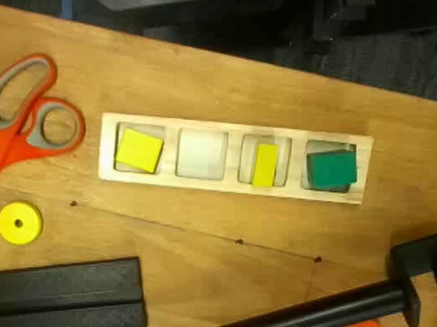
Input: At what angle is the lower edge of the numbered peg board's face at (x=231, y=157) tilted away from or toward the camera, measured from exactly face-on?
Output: Away from the camera by 2 degrees
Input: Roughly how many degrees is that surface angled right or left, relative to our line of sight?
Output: Right by 2 degrees
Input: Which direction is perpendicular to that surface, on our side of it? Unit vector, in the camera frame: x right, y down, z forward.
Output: (0.01, 0.04, -1.00)
